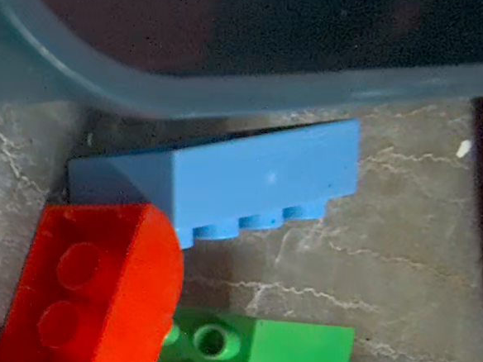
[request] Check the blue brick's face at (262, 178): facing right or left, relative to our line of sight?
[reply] Right
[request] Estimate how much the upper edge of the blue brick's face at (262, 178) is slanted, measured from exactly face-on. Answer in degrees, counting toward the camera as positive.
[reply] 5
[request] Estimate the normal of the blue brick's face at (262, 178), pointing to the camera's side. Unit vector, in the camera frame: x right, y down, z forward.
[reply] x=0.84, y=0.05, z=-0.55
